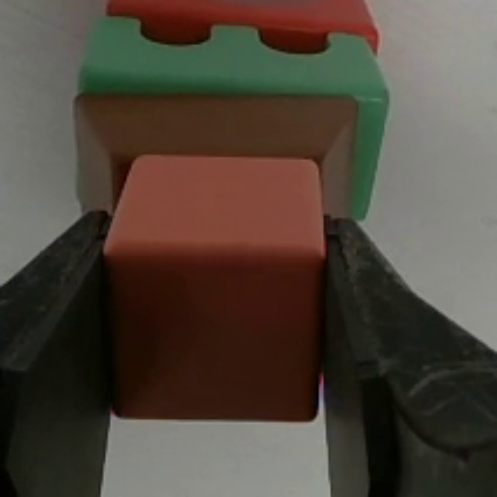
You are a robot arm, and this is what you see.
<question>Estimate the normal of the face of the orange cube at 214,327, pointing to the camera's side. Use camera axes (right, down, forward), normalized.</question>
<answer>[0.01, 0.48, -0.88]</answer>
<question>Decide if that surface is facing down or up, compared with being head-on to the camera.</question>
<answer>Down</answer>
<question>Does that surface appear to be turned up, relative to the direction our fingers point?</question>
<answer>Yes</answer>
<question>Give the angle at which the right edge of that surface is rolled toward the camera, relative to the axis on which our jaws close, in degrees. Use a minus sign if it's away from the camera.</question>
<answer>-2</answer>
